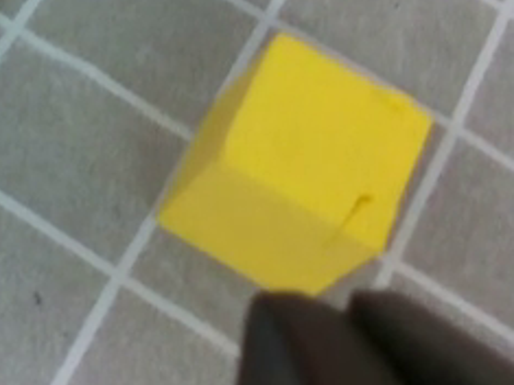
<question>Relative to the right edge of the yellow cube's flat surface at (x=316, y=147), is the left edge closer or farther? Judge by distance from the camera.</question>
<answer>closer</answer>
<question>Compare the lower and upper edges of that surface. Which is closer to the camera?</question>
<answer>lower</answer>
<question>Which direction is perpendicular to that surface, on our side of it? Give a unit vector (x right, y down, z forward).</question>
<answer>x=0.42, y=-0.34, z=-0.84</answer>
